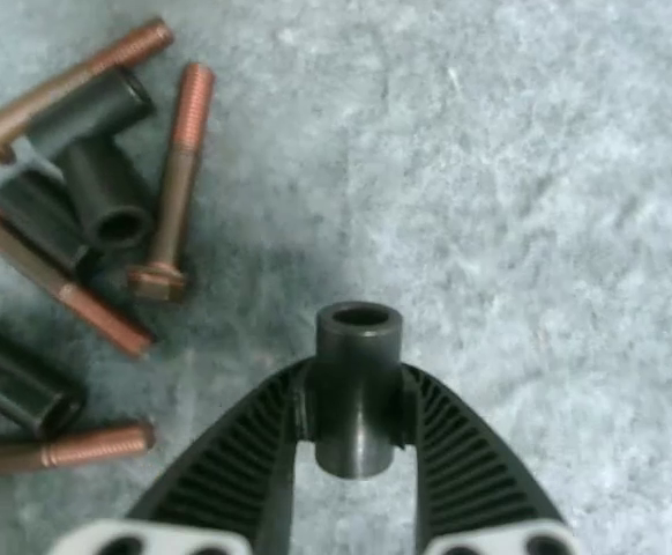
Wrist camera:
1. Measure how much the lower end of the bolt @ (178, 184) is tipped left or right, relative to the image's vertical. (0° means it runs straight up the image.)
11° left
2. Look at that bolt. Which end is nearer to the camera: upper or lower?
the lower end
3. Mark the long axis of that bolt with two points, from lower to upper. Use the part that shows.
(155, 300) and (203, 64)
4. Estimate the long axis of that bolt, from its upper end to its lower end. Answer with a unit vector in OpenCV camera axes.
(-0.15, 0.98, -0.14)
